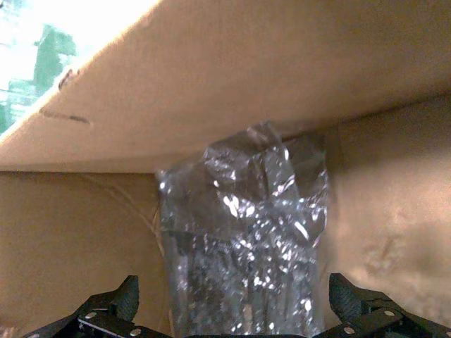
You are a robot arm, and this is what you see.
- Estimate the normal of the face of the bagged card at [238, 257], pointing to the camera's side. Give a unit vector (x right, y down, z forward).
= (-0.57, -0.03, -0.82)
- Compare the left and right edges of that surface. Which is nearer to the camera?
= right
